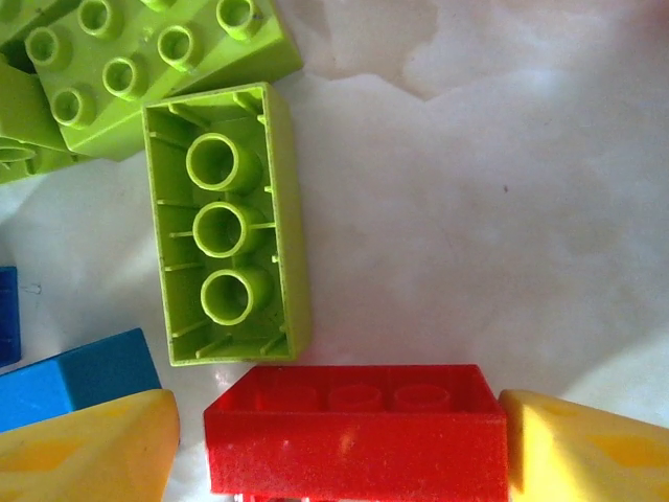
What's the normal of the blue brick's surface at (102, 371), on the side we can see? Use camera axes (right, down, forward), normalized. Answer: (0.94, -0.29, -0.19)
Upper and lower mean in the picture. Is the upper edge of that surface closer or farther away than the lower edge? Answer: farther away
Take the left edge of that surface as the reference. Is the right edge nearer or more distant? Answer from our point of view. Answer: more distant
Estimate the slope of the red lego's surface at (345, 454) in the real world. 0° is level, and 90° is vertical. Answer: 5°
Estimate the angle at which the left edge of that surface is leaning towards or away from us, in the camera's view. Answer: away by 8°
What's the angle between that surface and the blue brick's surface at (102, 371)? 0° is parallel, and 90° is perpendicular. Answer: 87°
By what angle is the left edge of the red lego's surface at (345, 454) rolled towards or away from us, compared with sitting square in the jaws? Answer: away by 9°
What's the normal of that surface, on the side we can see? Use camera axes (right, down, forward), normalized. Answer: (-0.15, -0.03, -0.99)
